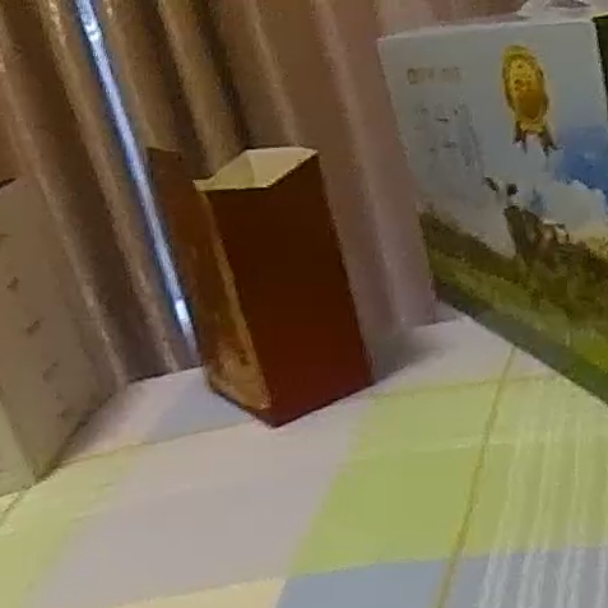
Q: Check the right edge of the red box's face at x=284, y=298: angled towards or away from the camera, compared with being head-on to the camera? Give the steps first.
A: Normal (right, down, forward): (0.47, 0.15, -0.87)
Result: away
